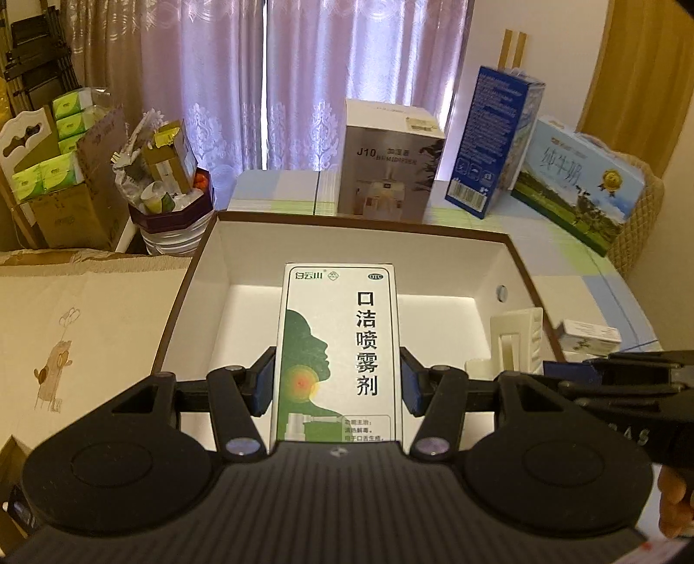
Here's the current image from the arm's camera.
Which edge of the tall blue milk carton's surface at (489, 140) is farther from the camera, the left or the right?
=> the left edge
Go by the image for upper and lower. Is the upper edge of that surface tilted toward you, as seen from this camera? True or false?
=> true
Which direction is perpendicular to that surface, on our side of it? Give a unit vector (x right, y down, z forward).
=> x=-0.63, y=0.53, z=-0.57
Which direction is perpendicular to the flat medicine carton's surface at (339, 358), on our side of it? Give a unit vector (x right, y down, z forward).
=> x=0.04, y=-0.49, z=-0.87
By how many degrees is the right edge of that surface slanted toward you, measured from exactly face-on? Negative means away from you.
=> -1
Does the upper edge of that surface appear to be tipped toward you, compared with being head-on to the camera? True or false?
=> false
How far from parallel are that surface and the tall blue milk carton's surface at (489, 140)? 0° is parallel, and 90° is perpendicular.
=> 78°
